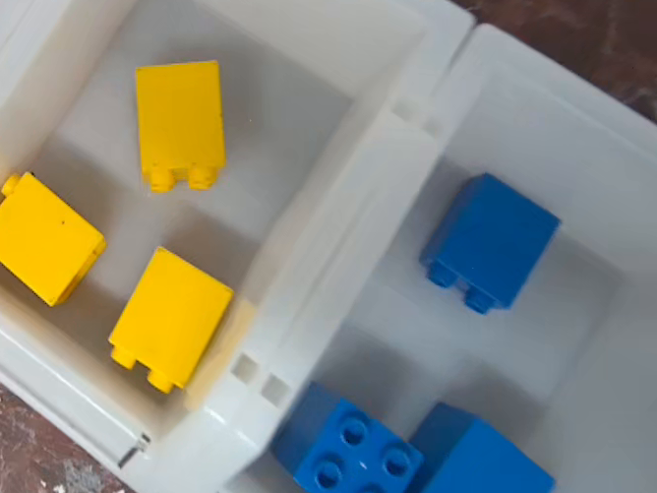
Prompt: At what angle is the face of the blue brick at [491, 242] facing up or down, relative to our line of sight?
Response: 4 degrees up.

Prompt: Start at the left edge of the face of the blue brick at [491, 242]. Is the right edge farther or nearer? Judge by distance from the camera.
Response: Farther.

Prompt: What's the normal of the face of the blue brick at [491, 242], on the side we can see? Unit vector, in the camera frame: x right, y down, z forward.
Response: [0.26, -0.05, -0.96]

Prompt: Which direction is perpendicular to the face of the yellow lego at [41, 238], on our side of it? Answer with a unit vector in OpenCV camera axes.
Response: [0.25, -0.06, -0.97]

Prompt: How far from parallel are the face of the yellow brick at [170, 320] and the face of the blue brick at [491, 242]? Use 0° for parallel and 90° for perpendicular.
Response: 2 degrees.

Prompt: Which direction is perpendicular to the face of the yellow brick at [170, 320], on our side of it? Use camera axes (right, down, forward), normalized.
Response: [0.23, -0.07, -0.97]

